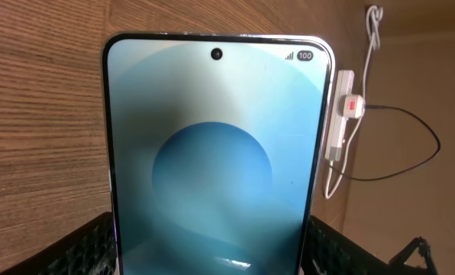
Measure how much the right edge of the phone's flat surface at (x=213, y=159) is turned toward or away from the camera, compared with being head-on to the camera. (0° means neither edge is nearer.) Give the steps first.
Normal (right, down, forward): [0.06, 0.24, -0.97]
Result: 0 deg
